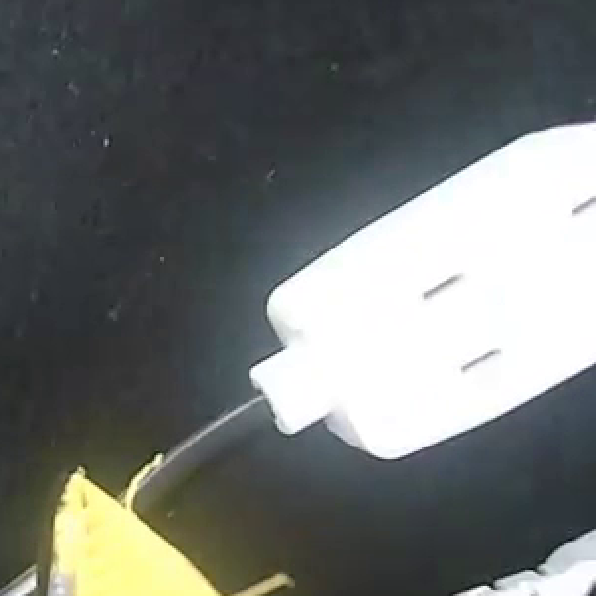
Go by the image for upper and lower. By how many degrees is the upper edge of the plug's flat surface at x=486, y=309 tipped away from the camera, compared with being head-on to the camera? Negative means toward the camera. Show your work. Normal (right, down, forward): (0.39, 0.10, -0.92)
Result: -8
